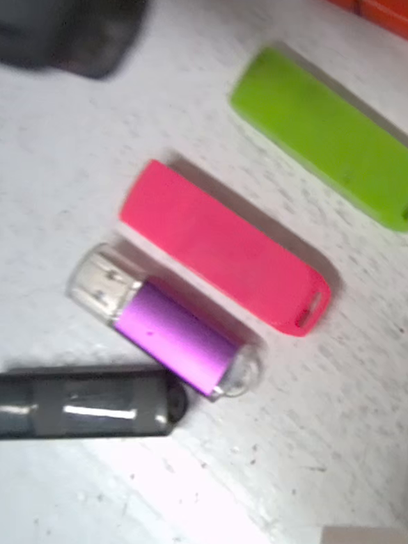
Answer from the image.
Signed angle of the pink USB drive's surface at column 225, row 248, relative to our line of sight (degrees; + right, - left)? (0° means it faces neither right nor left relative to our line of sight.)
-16
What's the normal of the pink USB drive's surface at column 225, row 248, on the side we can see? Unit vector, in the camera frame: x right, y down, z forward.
[-0.31, -0.11, -0.94]
